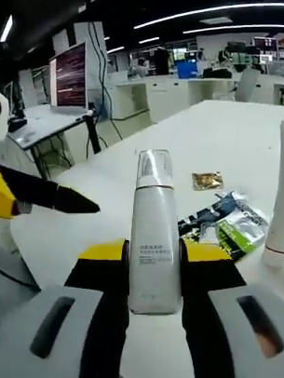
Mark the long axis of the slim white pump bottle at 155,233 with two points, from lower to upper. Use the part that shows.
157,315 and 155,149
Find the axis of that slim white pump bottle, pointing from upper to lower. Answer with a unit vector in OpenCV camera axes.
(-0.04, 0.79, -0.61)
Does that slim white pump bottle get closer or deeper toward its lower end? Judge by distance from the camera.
closer
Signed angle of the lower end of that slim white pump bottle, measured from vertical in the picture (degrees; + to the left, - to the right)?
-1
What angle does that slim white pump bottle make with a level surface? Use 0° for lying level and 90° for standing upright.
16°
